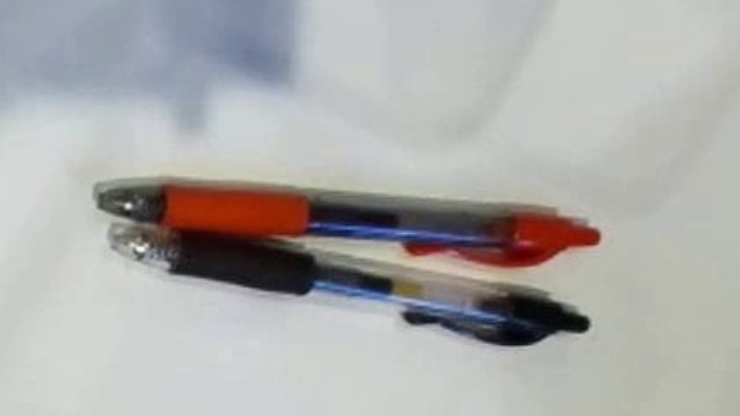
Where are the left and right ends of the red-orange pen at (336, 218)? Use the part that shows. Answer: (96, 197) and (599, 241)
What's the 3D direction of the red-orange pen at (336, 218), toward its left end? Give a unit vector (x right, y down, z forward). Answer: (-0.84, -0.10, -0.53)
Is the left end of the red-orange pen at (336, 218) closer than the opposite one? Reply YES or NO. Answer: YES
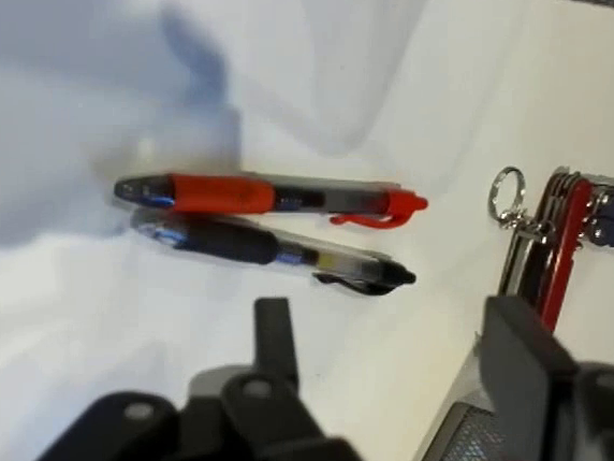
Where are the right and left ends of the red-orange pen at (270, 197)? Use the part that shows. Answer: (427, 207) and (114, 186)
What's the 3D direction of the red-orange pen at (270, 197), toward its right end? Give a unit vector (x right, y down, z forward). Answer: (0.68, 0.02, 0.73)
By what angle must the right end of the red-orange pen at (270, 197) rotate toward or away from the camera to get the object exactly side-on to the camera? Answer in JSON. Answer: {"turn": "toward", "degrees": 47}
